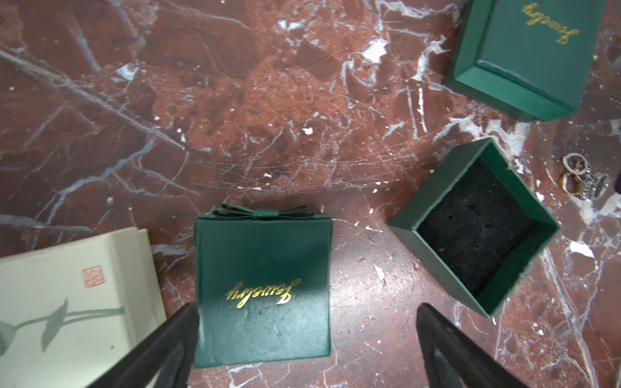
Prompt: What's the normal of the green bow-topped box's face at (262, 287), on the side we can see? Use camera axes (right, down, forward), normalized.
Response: [0.15, 0.01, -0.99]

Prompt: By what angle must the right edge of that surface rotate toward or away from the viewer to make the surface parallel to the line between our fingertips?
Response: turn it 8 degrees toward the viewer

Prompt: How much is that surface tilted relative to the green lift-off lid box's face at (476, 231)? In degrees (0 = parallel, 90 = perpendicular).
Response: 2 degrees

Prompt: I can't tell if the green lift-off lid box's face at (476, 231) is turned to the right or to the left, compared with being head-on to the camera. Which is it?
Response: to the right

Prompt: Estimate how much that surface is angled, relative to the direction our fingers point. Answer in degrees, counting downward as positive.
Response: -28

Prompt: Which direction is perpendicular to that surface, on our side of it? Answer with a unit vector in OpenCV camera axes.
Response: [0.12, -0.01, -0.99]

